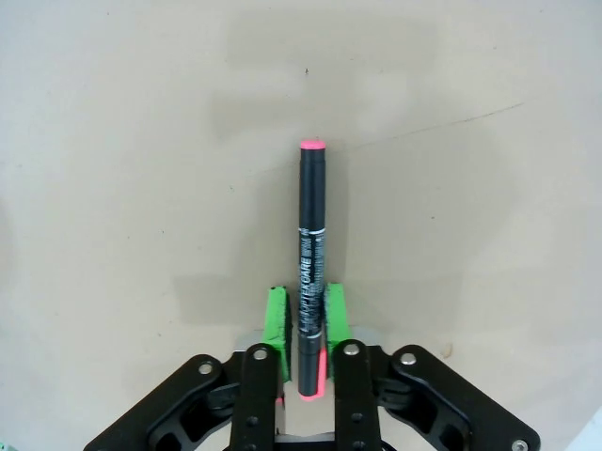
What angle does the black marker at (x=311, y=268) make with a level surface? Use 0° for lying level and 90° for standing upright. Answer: 6°.
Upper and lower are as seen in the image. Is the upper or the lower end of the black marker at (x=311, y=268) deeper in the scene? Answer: Lower.
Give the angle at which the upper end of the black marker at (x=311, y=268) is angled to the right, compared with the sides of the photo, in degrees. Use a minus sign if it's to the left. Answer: 1
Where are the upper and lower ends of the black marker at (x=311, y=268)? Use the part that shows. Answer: (x=313, y=141) and (x=308, y=396)
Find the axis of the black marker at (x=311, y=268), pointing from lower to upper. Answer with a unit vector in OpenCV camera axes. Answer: [0.01, -0.96, -0.29]
